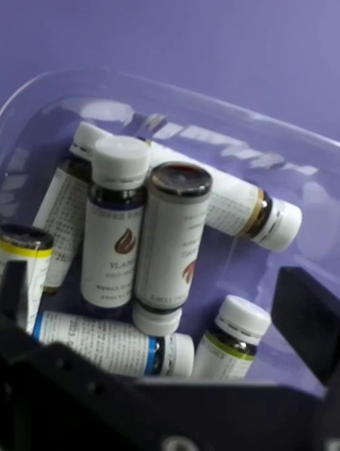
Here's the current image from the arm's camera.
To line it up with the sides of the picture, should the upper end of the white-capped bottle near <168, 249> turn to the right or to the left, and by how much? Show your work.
Ends: upper <183, 163>; lower <152, 335>
Result: turn it left by 10°
